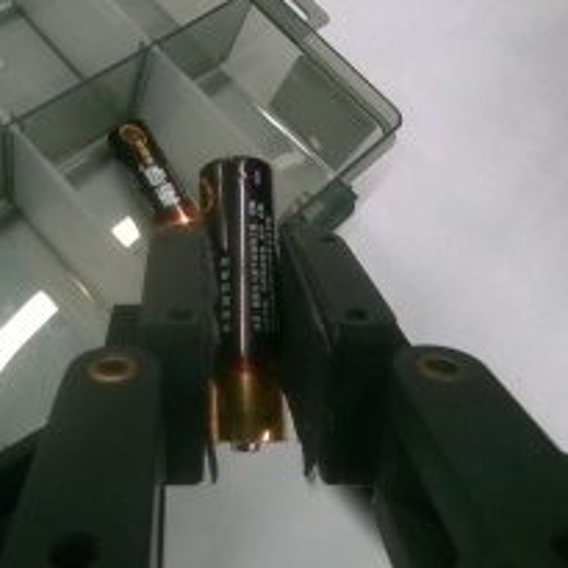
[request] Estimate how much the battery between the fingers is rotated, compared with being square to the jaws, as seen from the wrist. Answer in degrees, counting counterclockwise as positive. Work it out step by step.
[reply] Ends: upper (239, 156); lower (249, 450)
Axis, lower to upper (right, down, forward): (-0.03, -1.00, -0.03)
Fingers: (-0.15, -0.38, 0.91)
Result: 2
